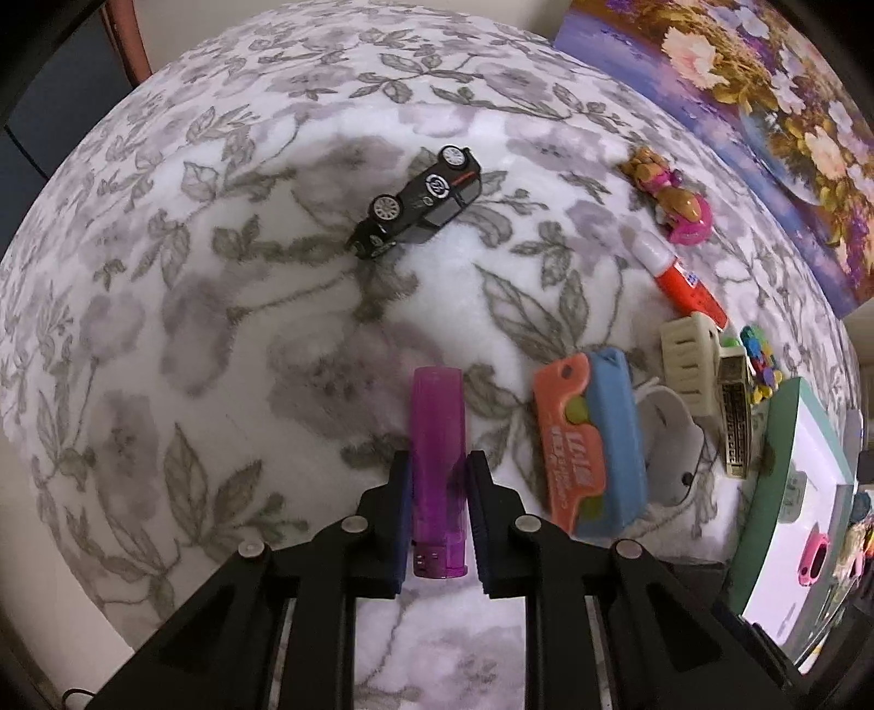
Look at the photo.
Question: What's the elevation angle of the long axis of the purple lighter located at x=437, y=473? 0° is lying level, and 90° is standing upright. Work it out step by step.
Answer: Ends: lower x=435, y=578; upper x=439, y=367
Axis, upper to lower (right, down, forward): (-0.02, 0.95, -0.32)
Up: (0.11, -0.27, -0.96)
Result: 3 deg

